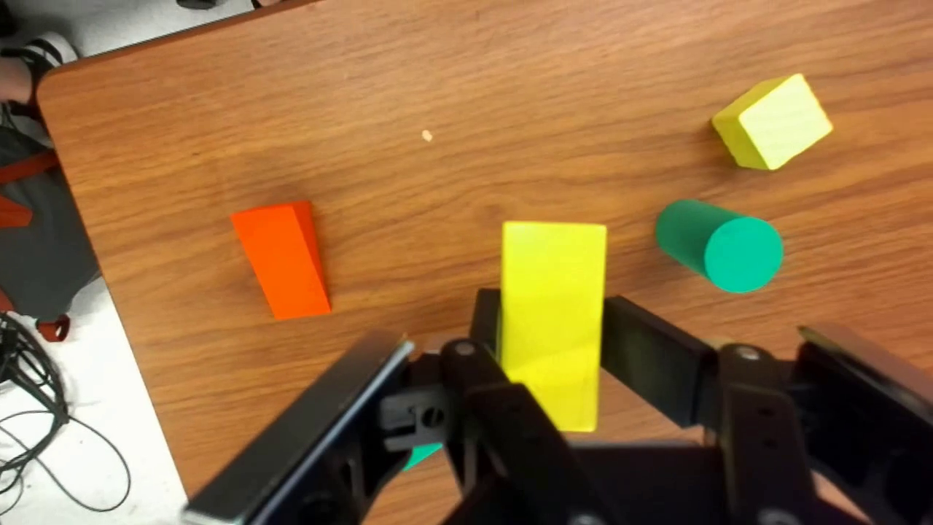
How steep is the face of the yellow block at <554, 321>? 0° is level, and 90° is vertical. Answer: 9 degrees.
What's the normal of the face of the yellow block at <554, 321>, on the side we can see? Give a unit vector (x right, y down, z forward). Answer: [-0.08, 0.06, -0.99]
